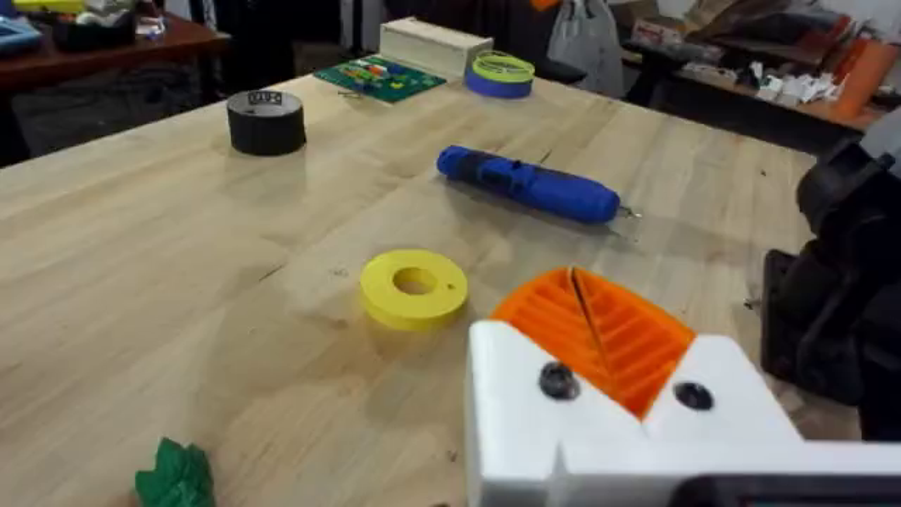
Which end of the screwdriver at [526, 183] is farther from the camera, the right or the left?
left
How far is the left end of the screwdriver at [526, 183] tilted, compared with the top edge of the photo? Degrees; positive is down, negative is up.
-18
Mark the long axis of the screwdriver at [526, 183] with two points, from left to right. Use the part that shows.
[439, 155] and [616, 213]
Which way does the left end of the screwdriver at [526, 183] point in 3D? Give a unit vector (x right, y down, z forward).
[-0.89, -0.35, 0.30]
